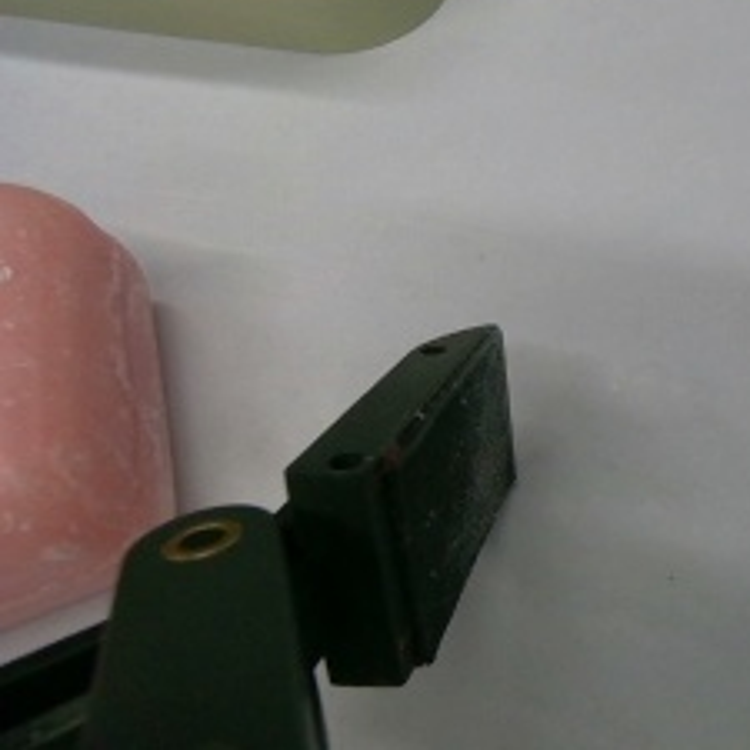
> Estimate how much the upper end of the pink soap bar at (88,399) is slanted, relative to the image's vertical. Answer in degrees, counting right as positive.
-3
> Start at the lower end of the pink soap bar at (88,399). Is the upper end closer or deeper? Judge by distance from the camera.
Deeper
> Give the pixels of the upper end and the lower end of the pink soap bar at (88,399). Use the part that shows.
(78,192) and (97,608)
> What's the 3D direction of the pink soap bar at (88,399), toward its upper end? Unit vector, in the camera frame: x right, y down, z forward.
[-0.18, -0.88, 0.45]
